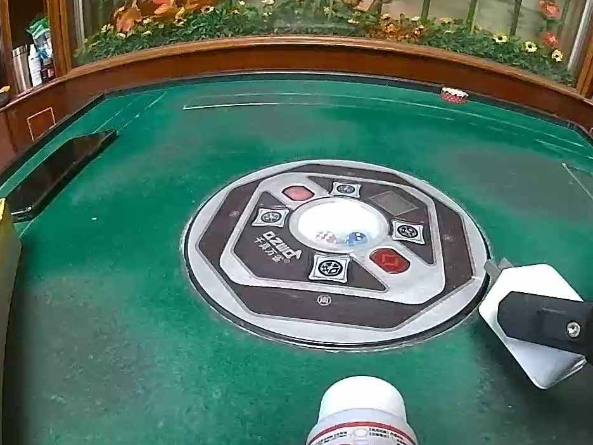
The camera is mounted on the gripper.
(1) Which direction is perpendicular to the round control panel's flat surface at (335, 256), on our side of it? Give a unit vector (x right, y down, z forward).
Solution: (-0.01, -0.82, -0.57)
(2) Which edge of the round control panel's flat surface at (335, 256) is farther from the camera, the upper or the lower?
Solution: upper
